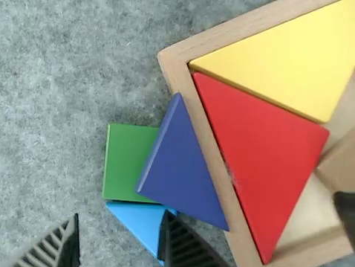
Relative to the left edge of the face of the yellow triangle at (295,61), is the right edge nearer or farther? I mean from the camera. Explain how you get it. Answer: Normal (right, down, forward): [0.09, 0.02, -1.00]
Result: Farther
